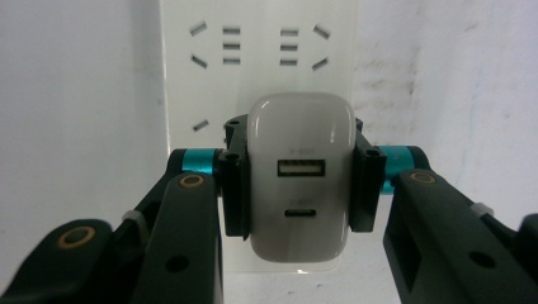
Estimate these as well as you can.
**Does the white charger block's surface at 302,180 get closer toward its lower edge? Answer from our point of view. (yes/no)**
no

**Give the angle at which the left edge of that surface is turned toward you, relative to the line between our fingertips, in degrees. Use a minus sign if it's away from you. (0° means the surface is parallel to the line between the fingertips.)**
0

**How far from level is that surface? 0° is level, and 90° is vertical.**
2°

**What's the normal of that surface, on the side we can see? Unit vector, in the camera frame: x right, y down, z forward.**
(0.00, 0.20, -0.98)

